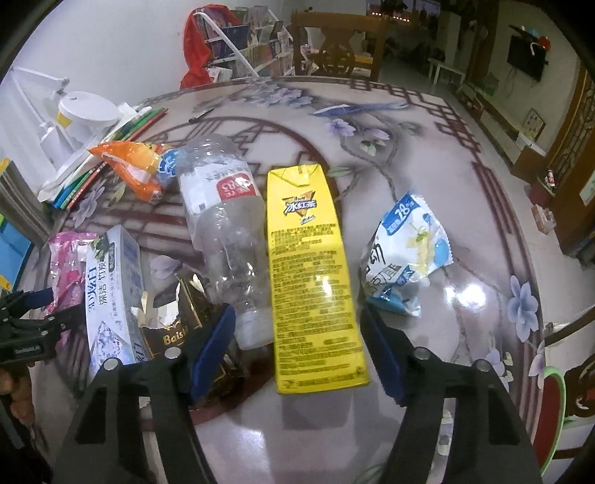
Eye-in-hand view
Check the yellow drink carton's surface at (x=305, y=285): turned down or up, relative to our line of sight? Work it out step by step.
Normal (right, down, forward): [-0.11, -0.56, -0.82]
Result: Up.
